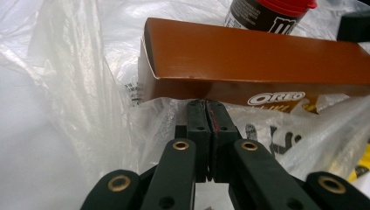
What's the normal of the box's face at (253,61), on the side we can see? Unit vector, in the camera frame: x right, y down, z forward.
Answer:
x=0.25, y=-0.53, z=-0.81
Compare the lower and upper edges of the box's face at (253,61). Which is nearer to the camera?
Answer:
lower
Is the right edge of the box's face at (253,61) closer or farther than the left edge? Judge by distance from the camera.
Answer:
farther
